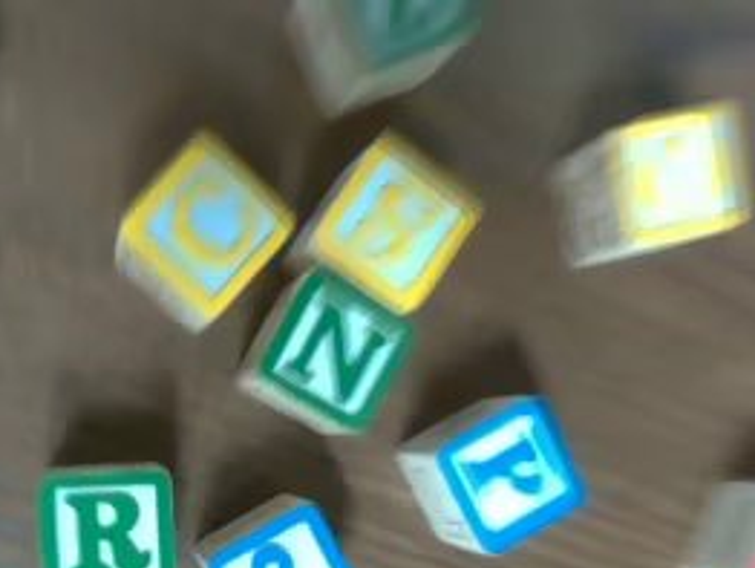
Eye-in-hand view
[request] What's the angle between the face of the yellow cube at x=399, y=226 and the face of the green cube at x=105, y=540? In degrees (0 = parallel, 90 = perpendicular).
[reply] 1°
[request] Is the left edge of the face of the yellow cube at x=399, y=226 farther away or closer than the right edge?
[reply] Closer
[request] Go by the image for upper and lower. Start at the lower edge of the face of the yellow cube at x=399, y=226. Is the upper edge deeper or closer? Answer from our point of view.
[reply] Deeper
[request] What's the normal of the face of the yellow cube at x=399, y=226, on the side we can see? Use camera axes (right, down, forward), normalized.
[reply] [0.30, -0.16, -0.94]
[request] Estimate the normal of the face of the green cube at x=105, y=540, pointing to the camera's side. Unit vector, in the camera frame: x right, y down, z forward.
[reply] [0.29, -0.15, -0.95]
